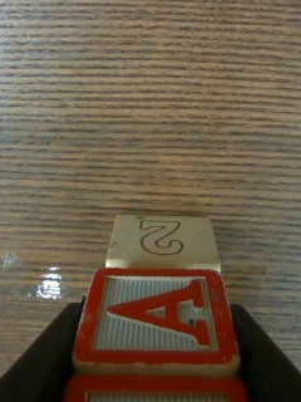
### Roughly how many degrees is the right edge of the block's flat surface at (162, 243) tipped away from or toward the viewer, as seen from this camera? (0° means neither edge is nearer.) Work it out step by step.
Normal (right, down, forward): [0.03, -0.95, -0.31]
Result: Away by 5°

